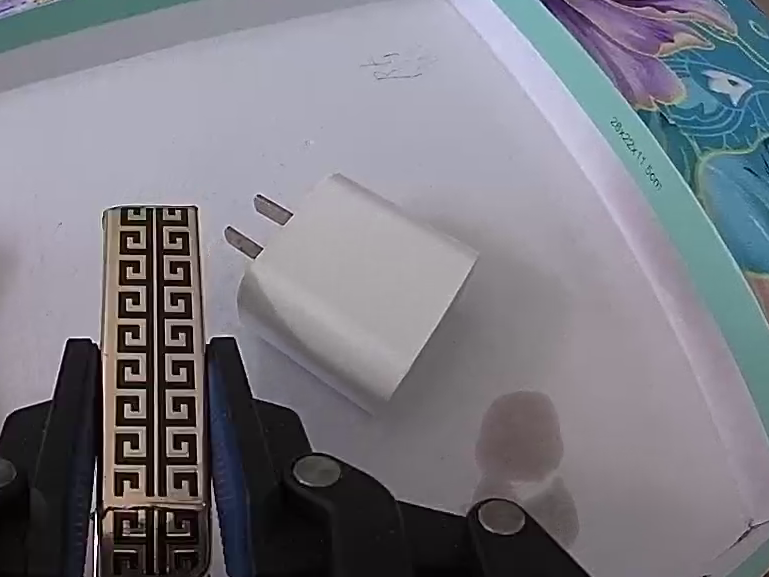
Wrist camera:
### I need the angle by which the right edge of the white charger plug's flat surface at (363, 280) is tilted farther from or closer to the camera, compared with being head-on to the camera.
farther from the camera by 7°

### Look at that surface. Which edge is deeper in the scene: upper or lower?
the upper edge

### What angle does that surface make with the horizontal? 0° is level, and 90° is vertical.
1°

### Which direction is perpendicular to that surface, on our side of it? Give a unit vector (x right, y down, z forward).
(0.14, -0.46, -0.88)

